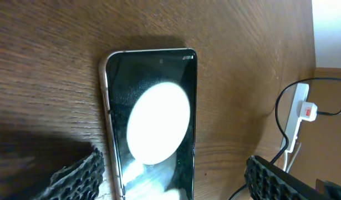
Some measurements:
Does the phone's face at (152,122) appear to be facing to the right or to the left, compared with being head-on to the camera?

to the right

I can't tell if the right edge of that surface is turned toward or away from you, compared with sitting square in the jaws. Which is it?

away from me

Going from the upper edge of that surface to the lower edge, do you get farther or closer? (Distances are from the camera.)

farther

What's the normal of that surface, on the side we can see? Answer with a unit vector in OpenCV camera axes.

[0.67, 0.19, -0.71]

